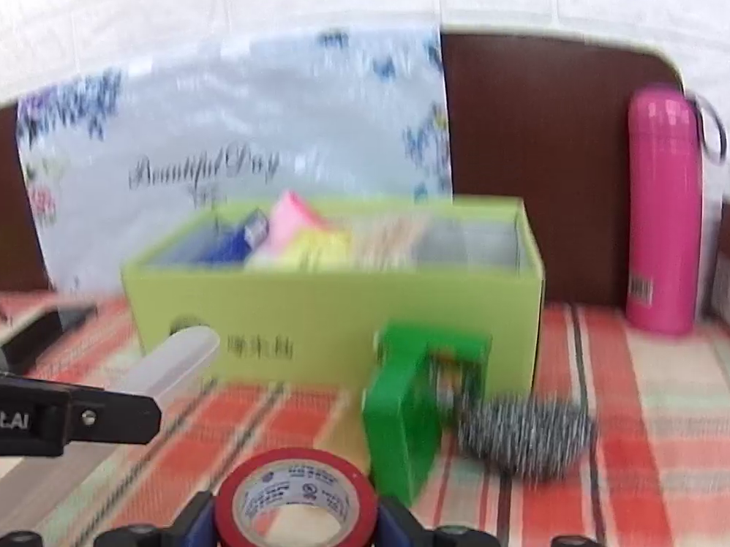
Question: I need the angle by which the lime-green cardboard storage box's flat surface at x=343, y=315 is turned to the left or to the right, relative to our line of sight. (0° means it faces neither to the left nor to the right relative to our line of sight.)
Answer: 15 deg left

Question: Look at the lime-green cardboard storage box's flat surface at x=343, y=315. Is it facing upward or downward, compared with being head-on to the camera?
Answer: down

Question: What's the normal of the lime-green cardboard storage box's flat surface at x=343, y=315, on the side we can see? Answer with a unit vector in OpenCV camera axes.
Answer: [-0.19, 0.40, -0.90]

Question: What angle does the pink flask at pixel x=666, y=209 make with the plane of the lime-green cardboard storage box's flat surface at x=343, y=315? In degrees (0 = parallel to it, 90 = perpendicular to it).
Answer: 11 deg

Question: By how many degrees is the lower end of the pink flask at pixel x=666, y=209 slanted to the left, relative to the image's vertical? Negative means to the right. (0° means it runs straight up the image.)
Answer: 1

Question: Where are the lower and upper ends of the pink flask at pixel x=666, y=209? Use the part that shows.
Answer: x=657, y=333 and x=663, y=86

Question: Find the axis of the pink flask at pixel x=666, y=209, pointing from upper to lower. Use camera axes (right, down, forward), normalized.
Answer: [0.06, 0.97, 0.21]

